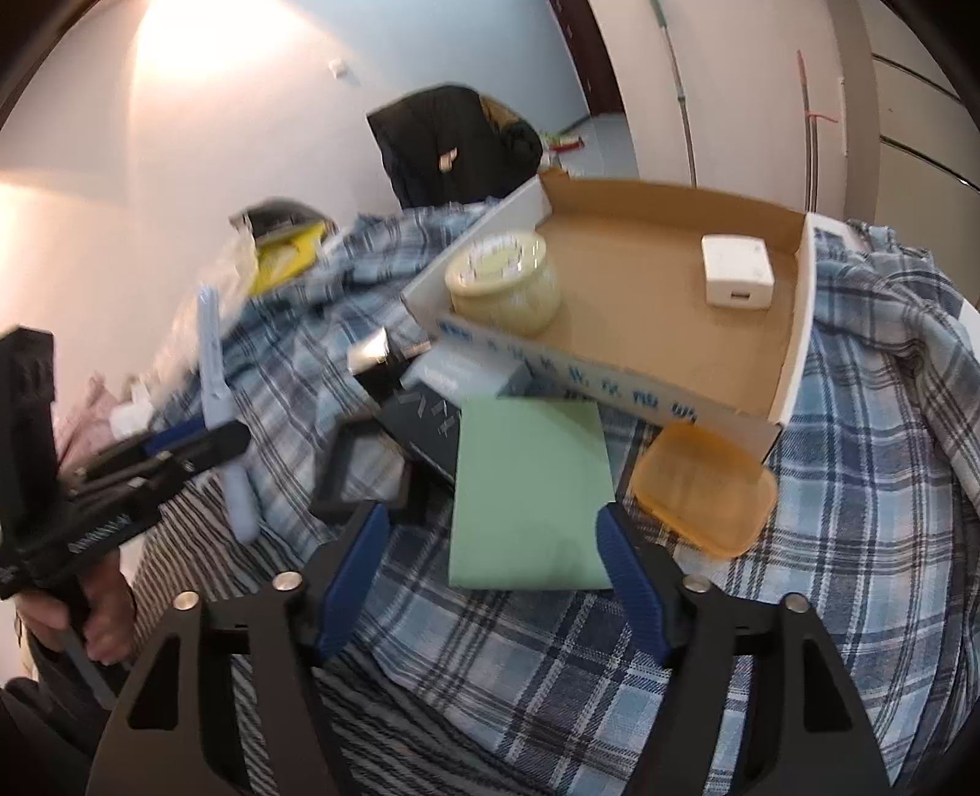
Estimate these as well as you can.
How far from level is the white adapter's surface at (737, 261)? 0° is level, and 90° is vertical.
5 degrees
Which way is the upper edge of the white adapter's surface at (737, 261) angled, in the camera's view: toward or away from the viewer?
away
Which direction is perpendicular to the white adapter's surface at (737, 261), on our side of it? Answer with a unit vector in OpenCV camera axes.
[-0.41, -0.53, -0.74]
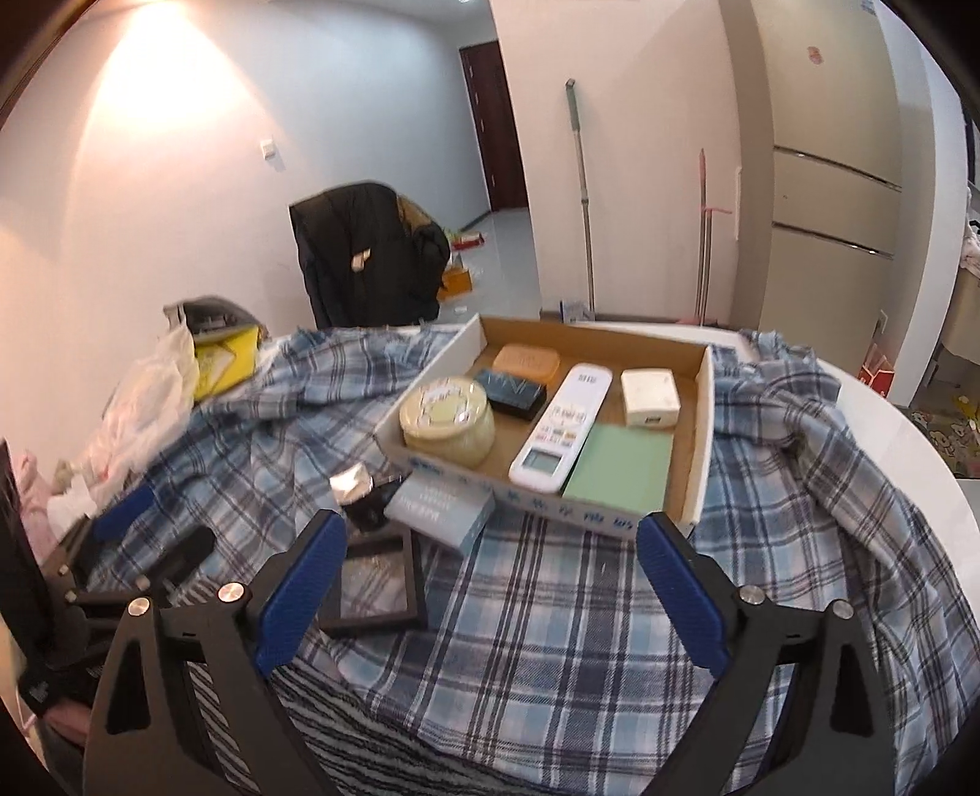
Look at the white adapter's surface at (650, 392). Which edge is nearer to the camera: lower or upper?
lower
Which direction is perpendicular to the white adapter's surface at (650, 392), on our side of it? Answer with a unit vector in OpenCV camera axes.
[-0.20, -0.71, -0.68]
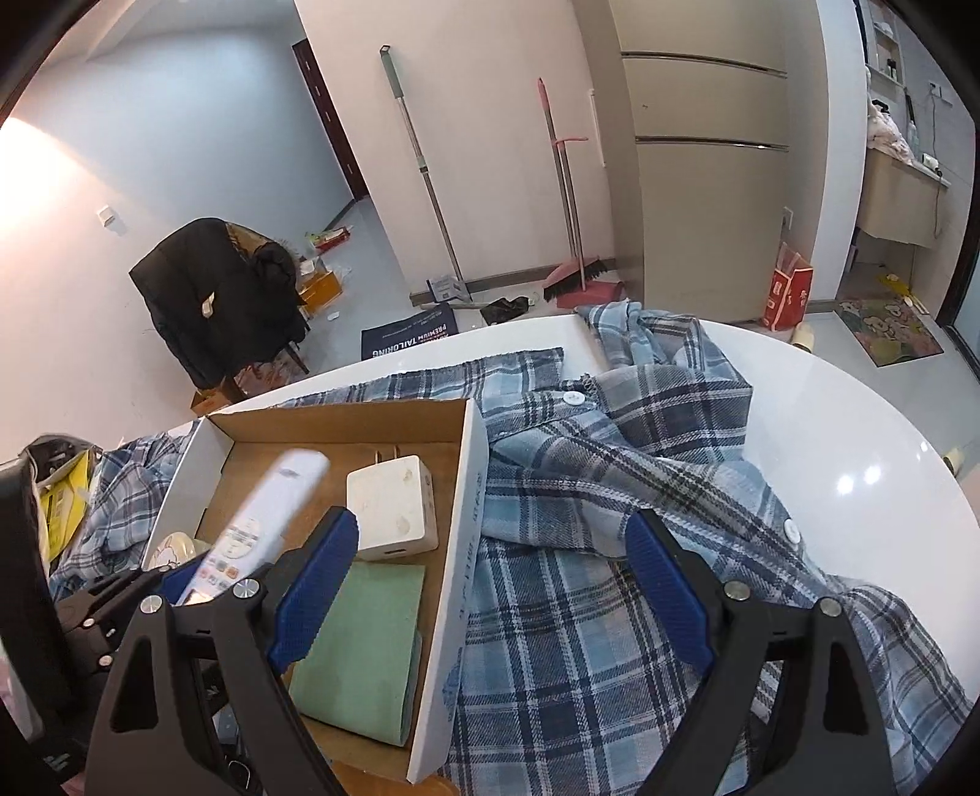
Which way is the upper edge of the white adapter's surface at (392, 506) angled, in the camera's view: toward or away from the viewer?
away
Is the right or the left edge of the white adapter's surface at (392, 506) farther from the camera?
left
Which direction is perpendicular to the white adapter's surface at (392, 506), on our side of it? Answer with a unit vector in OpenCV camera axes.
[-0.24, -0.59, -0.77]
